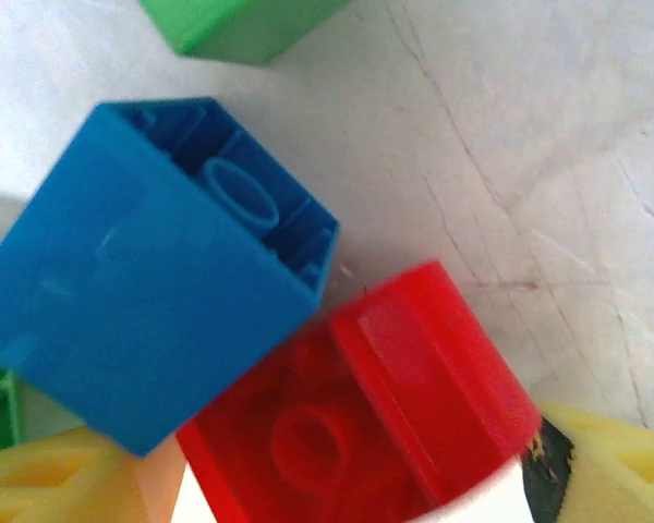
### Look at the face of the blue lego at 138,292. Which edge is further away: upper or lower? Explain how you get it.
Normal (right, down, forward): (-0.03, 0.31, -0.95)
Result: Lower.

